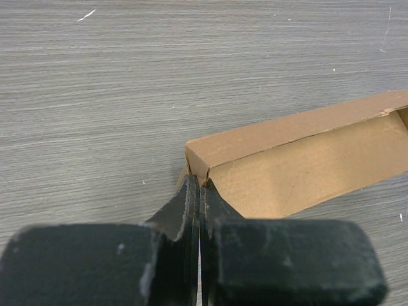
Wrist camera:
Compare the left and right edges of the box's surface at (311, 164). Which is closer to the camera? The left edge.
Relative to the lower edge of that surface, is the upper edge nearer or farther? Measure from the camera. Farther.
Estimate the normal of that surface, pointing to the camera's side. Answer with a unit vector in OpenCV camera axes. (0.15, -0.32, -0.93)
